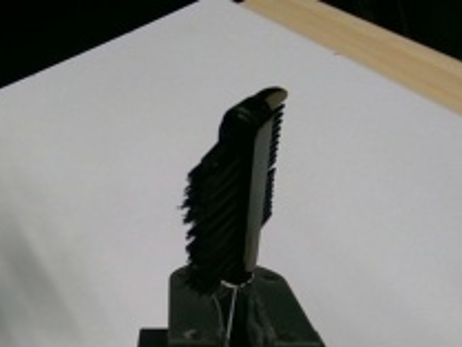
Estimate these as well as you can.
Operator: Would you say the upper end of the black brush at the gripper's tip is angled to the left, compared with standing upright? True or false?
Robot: false
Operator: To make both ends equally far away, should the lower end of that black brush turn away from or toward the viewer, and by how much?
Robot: turn it 16 degrees toward the viewer
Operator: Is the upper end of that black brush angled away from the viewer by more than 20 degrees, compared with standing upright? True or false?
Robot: true
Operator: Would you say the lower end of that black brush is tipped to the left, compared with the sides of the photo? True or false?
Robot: true
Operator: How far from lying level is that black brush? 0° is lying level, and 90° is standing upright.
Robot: 57 degrees
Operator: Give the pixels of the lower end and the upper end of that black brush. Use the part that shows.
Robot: (209, 295) and (261, 84)
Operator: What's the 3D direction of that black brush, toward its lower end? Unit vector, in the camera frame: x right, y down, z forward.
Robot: x=-0.22, y=0.95, z=0.23
